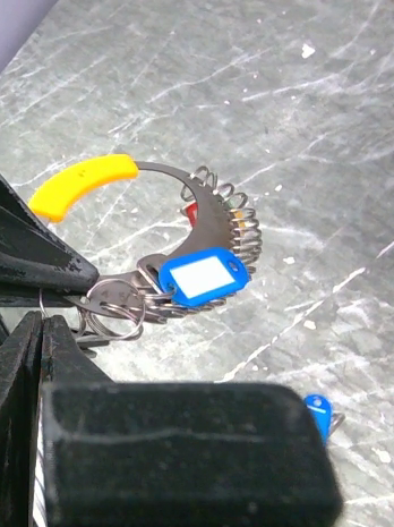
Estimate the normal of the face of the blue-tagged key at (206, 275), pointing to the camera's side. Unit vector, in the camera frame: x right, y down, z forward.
(0.51, -0.51, -0.70)
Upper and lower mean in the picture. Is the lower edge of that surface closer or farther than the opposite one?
closer
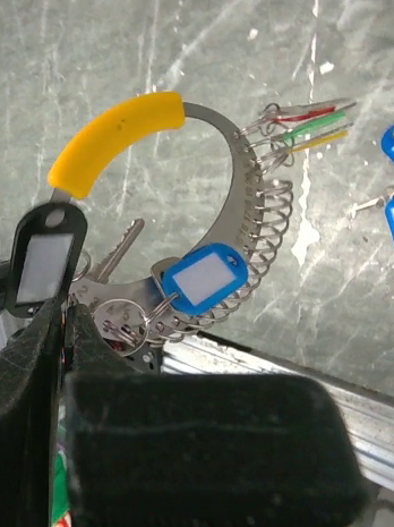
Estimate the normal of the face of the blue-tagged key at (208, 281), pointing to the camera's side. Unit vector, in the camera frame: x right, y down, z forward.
(0.26, -0.02, -0.97)
